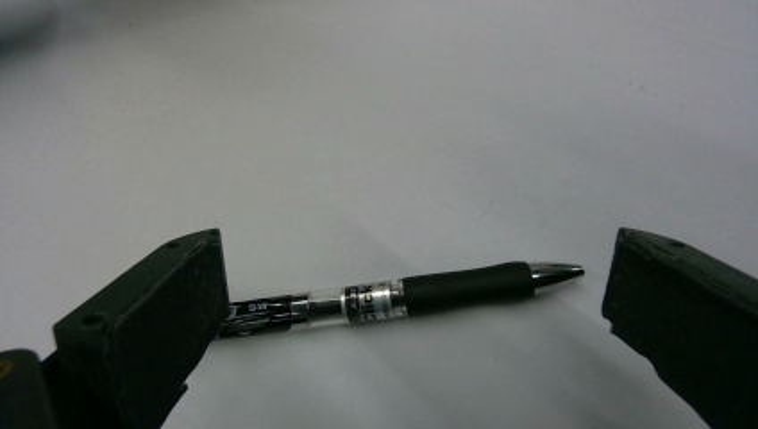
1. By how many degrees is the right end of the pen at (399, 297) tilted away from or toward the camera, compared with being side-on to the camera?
Toward the camera by 5°.
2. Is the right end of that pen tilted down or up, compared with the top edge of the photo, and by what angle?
Up by 9°.
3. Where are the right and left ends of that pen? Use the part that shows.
(583, 269) and (220, 324)
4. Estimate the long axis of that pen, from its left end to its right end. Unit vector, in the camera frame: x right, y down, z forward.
(0.98, -0.17, -0.08)
